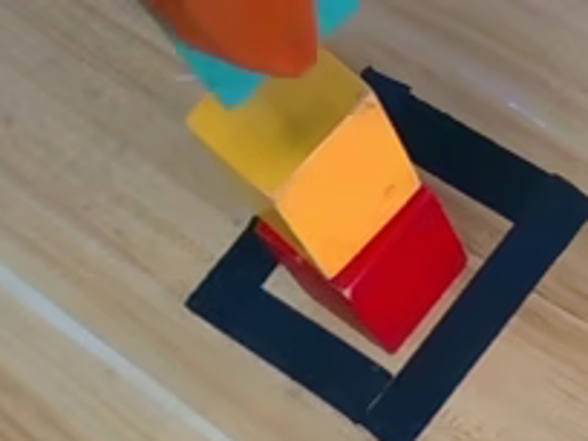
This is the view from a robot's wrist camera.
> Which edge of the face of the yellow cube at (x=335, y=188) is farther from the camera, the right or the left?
The right edge.
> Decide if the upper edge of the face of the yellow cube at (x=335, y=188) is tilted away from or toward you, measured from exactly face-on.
Toward me.
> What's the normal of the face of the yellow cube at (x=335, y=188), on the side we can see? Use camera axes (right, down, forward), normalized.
x=0.57, y=0.49, z=-0.66
